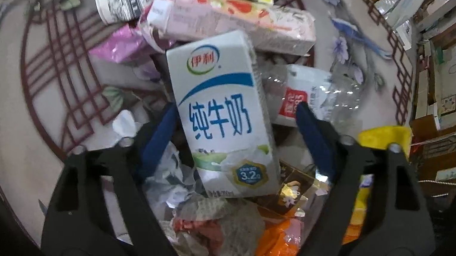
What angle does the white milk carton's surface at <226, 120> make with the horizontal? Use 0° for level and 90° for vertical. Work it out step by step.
Normal (right, down, forward): (-0.22, 0.33, -0.92)
Up: (0.24, -0.03, -0.97)
Result: 34°

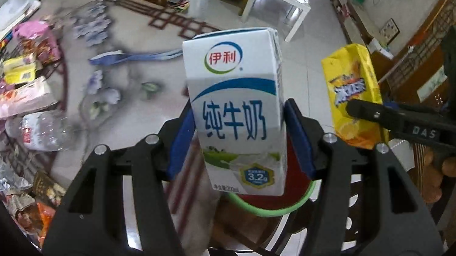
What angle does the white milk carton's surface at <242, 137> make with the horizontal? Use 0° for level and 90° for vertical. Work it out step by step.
Normal (right, down, forward): (-0.29, 0.44, -0.85)
Up: (0.24, -0.36, -0.90)
Result: 57°

